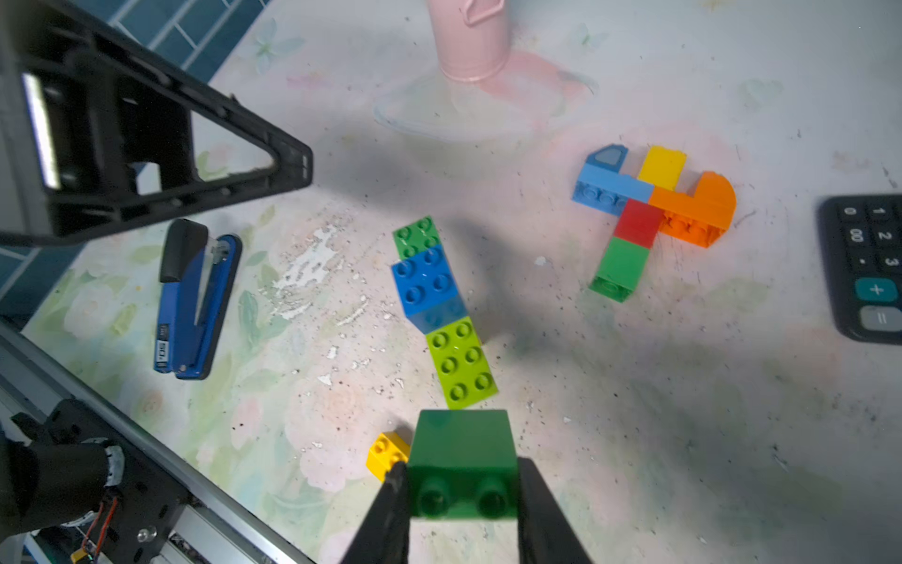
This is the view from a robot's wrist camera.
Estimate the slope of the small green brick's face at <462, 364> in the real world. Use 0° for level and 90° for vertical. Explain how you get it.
Normal (right, down, forward): [-0.07, -0.36, -0.93]
Up: [-0.18, -0.37, -0.91]
Result: 6 degrees.
